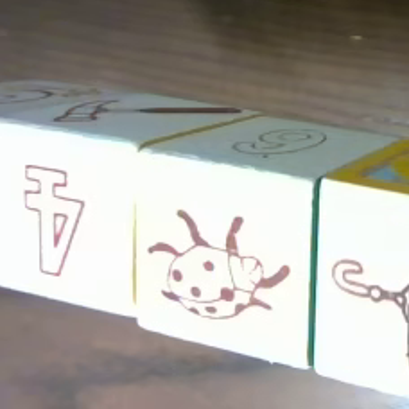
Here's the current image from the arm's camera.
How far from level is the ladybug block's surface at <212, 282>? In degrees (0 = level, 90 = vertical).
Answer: 4 degrees
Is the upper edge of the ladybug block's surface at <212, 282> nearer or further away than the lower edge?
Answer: nearer
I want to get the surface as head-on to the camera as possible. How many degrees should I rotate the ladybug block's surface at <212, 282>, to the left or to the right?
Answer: turn it 45 degrees to the right
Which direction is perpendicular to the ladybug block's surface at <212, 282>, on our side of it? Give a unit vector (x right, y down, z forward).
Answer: x=-0.68, y=0.26, z=-0.68
